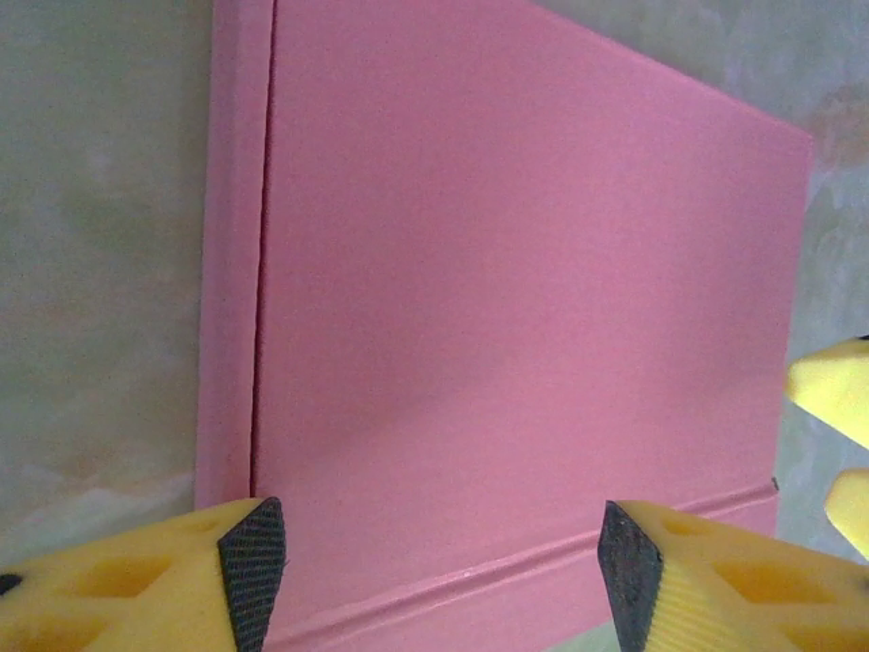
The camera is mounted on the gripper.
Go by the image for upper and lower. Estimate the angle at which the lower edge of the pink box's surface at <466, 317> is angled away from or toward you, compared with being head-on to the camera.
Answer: Away from me by 6 degrees.
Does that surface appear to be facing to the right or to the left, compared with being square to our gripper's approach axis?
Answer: To the right.
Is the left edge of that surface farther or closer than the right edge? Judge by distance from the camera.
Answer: Closer.
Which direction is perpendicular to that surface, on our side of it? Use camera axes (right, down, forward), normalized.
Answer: x=0.56, y=0.10, z=-0.83
